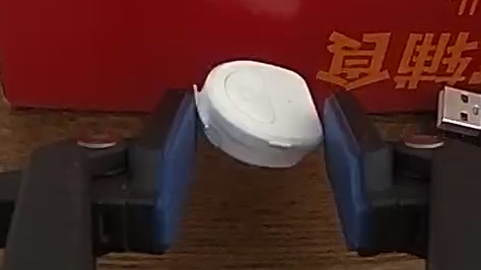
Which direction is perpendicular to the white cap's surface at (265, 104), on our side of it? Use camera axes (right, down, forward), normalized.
(0.26, -0.64, -0.73)

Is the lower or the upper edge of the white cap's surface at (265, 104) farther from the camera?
The upper edge.

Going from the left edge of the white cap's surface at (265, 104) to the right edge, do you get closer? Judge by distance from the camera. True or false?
False.

